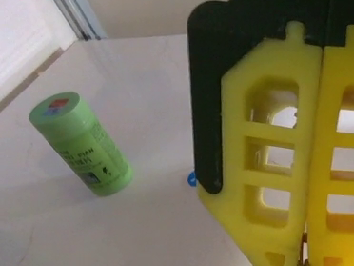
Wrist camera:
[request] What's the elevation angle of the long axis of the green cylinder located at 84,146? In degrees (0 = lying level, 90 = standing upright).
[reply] 87°
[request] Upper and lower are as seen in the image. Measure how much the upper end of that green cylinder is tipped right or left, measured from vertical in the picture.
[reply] 39° left
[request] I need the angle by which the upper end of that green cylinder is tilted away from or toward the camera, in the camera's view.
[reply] 29° toward the camera
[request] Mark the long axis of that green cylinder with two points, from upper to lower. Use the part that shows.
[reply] 45,99 and 120,189
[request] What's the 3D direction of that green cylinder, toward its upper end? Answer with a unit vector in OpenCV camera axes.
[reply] (-0.40, -0.74, -0.54)
